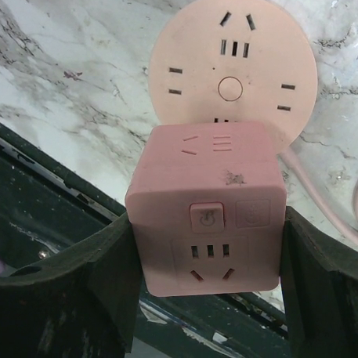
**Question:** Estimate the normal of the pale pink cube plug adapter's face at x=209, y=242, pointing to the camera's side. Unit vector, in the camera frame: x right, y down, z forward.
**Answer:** [-0.09, 0.49, -0.87]

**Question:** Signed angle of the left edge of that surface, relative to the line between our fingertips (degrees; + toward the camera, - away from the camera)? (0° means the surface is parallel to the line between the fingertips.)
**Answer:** 3

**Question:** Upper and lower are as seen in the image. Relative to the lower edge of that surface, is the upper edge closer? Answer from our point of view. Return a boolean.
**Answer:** True

